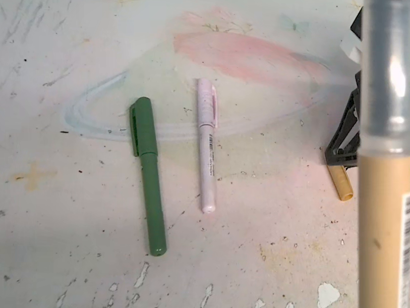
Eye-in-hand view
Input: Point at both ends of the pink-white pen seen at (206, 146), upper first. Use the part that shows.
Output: (206, 79) and (207, 213)
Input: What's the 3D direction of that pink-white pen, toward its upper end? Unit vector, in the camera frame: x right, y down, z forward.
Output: (-0.01, -0.83, 0.55)
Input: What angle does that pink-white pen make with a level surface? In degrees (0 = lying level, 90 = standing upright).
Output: 2 degrees
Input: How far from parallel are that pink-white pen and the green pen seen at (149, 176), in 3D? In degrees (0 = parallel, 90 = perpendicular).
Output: 10 degrees
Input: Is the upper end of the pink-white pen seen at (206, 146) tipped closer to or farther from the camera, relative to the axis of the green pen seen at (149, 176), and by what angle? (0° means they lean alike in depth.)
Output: 0 degrees
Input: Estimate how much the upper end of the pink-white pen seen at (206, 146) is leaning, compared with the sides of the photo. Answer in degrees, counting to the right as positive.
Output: 0
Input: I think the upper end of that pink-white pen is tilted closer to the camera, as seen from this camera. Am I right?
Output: no
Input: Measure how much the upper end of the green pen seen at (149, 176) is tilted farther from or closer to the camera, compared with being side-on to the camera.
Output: 33 degrees farther from the camera
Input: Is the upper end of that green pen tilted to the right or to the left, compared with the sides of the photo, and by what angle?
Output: 8 degrees to the left
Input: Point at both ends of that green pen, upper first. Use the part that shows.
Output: (138, 97) and (161, 255)
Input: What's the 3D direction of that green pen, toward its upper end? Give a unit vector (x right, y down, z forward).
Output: (-0.18, -0.81, 0.55)
